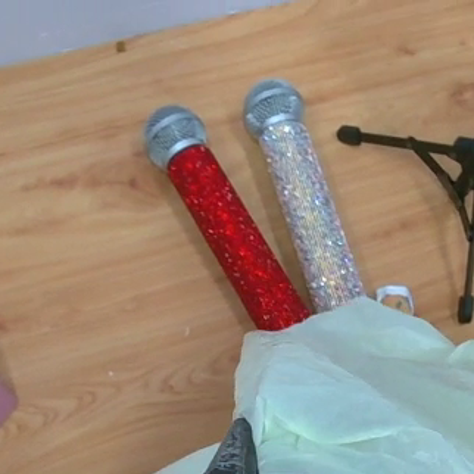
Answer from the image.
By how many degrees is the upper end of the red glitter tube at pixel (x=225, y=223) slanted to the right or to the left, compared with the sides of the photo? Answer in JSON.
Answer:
{"direction": "left", "degrees": 31}
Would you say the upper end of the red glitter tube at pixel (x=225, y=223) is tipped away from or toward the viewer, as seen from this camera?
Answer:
away
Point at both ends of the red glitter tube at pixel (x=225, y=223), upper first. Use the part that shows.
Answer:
(x=157, y=110) and (x=287, y=329)
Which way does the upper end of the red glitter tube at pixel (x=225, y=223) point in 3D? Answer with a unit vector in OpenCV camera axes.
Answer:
x=-0.48, y=-0.79, z=0.38
